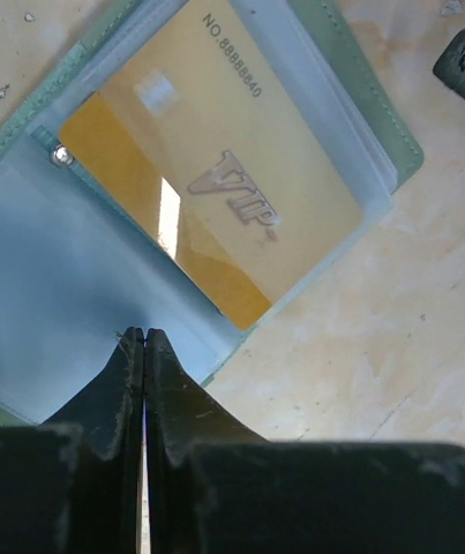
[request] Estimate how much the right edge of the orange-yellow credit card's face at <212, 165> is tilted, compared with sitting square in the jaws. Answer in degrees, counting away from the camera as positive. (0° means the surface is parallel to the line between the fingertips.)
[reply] 16
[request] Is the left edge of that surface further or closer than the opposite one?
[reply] closer
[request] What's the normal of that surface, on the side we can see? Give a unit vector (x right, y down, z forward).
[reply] x=0.43, y=0.29, z=-0.85
